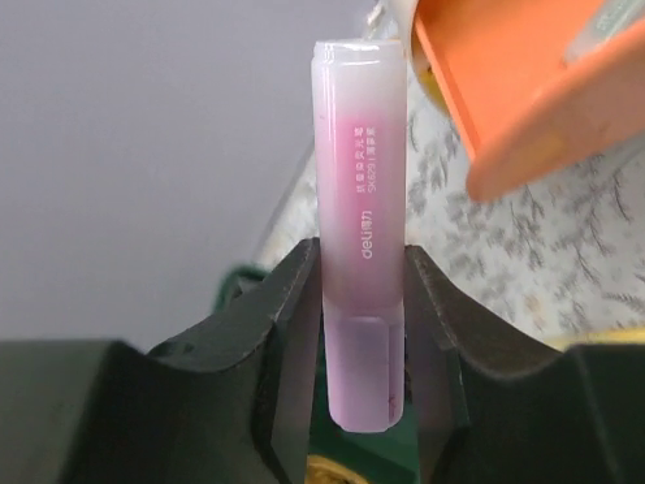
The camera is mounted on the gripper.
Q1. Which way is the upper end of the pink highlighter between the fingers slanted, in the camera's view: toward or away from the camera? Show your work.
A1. Ends: upper (x=356, y=41); lower (x=366, y=432)
Axis, lower to upper (right, down, forward): x=-0.05, y=-0.91, z=-0.40
Result: Toward

